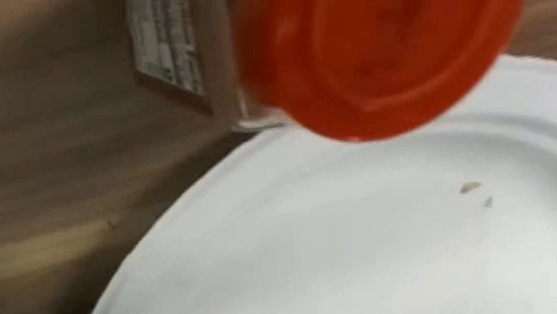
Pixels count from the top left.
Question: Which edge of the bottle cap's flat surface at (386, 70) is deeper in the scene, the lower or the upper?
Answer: the lower edge

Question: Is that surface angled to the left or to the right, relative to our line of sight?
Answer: to the right

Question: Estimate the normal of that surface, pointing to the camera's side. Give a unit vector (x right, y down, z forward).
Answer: (0.40, 0.23, -0.89)

